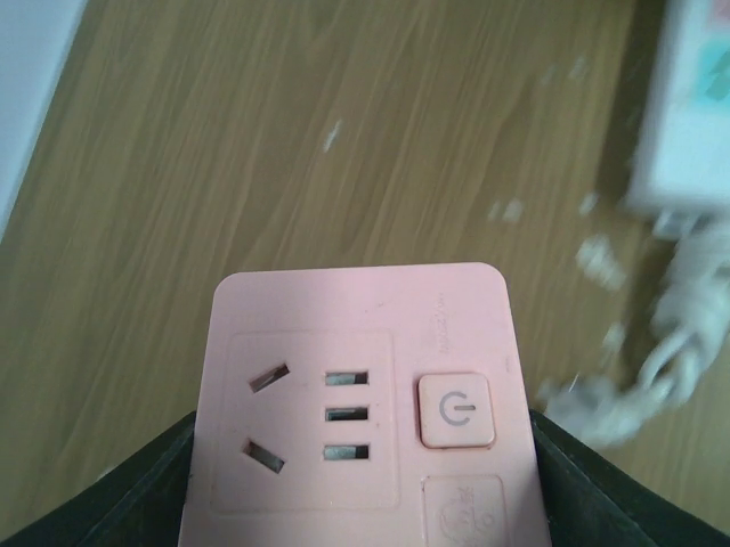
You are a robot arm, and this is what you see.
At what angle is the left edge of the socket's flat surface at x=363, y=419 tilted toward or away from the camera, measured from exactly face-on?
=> 3 degrees away from the camera
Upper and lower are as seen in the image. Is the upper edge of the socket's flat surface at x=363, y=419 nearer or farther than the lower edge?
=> farther
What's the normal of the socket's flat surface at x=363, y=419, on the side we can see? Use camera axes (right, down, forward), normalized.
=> (-0.05, -0.47, -0.88)
